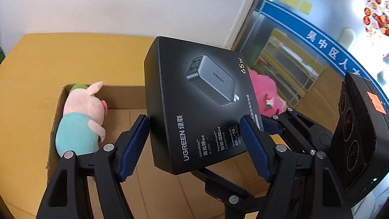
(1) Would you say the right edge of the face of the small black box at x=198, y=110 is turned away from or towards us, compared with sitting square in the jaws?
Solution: away from us
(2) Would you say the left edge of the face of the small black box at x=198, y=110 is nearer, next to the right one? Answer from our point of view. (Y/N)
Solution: Y
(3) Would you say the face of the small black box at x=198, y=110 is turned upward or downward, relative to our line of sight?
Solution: upward
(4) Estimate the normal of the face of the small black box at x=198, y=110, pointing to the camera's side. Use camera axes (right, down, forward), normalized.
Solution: x=0.51, y=-0.21, z=-0.84
